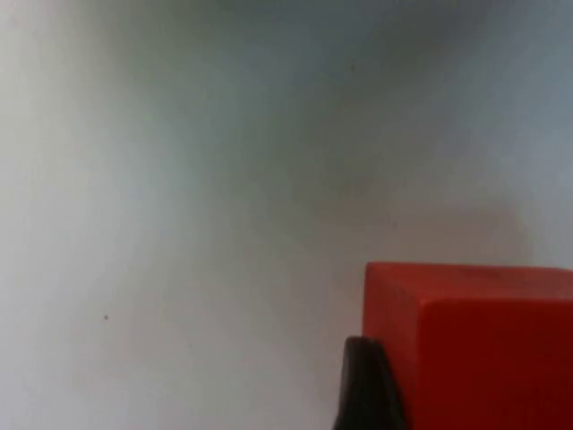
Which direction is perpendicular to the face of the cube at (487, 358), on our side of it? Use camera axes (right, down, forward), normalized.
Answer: [0.07, -0.12, -0.99]
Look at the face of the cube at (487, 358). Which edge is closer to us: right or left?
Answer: left
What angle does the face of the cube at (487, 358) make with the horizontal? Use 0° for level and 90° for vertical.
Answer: 9°
